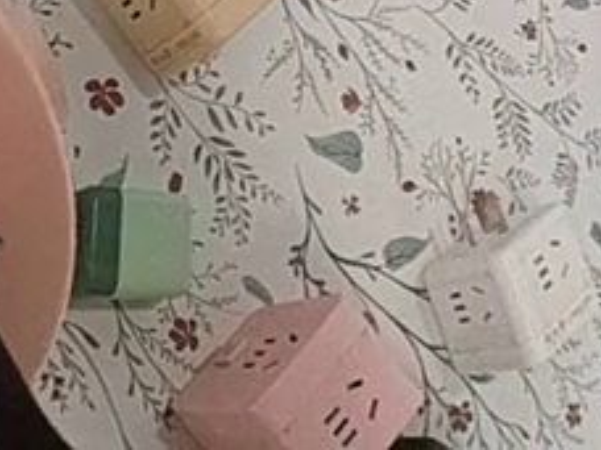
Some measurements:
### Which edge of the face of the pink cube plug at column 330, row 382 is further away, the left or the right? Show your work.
Normal (right, down, forward): [0.59, -0.15, -0.79]
Result: right

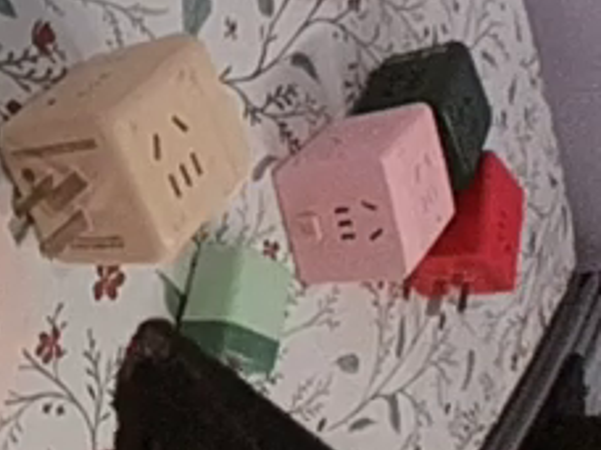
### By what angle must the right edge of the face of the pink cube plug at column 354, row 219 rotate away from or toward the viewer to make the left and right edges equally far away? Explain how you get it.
Normal (right, down, forward): [-0.46, 0.44, -0.78]
Result: turn it 27 degrees away from the viewer

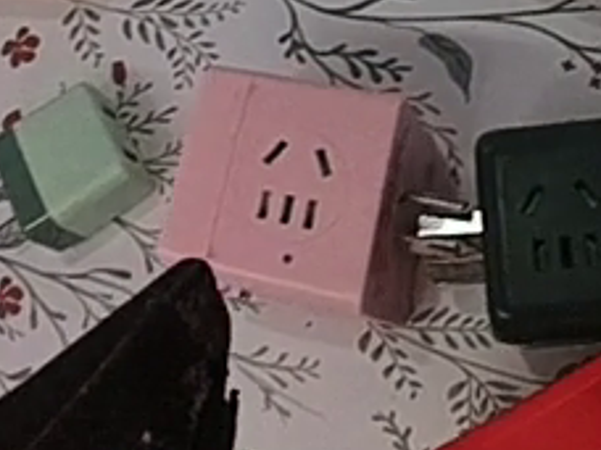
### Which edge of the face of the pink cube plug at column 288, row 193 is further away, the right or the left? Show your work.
Normal (right, down, forward): [-0.31, -0.18, -0.93]
Result: left

